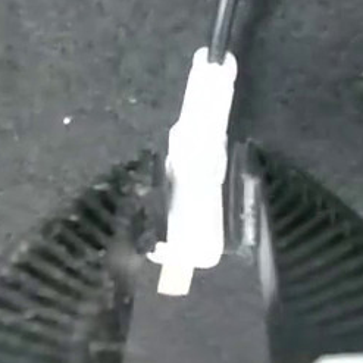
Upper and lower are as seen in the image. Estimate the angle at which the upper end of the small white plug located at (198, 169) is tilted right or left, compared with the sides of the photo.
Right by 5°.
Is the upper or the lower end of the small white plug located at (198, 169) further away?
Lower.
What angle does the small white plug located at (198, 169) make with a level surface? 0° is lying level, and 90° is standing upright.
16°.
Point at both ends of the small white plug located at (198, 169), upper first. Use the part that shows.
(209, 49) and (186, 296)
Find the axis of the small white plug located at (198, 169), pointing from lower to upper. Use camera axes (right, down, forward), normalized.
[0.07, -0.93, -0.36]
